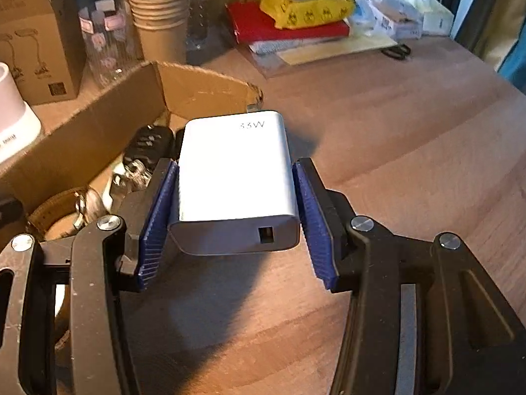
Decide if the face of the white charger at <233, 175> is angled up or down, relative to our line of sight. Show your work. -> Normal (right, down, forward): [-0.09, -0.53, -0.85]
Result: Up.
